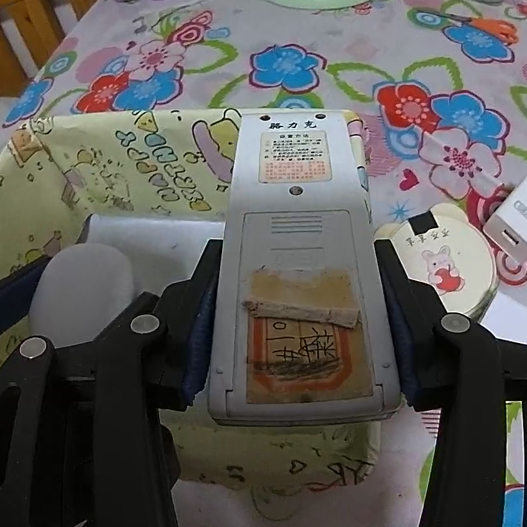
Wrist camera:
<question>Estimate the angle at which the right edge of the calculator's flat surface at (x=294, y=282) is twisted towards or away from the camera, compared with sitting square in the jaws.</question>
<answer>2° towards</answer>
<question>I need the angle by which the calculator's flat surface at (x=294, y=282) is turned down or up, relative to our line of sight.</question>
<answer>32° up</answer>
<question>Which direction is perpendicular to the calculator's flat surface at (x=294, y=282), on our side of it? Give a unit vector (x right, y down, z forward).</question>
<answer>[-0.10, -0.57, -0.82]</answer>
